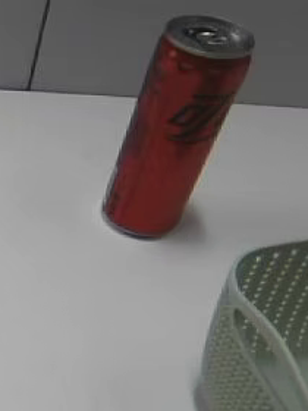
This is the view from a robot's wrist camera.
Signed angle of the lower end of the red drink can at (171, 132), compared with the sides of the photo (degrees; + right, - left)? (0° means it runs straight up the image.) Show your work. Ends: lower (131, 235); upper (216, 19)
Result: -21
